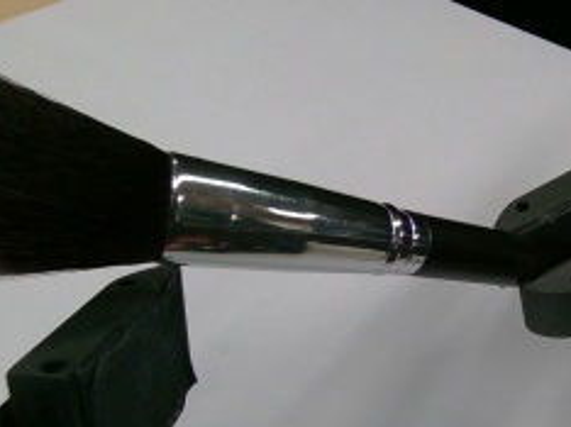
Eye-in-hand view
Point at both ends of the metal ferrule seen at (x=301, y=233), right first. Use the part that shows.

(x=428, y=246) and (x=166, y=219)

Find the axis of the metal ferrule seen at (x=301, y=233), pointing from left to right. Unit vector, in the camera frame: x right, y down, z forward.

(0.93, 0.10, 0.36)

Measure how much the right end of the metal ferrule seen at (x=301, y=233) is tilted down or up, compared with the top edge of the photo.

6 degrees down.

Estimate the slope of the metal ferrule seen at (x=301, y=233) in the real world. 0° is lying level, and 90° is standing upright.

16 degrees.

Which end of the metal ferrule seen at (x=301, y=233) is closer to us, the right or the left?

Left.

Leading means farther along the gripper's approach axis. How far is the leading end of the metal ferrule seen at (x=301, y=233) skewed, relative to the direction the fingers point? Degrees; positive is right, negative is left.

62

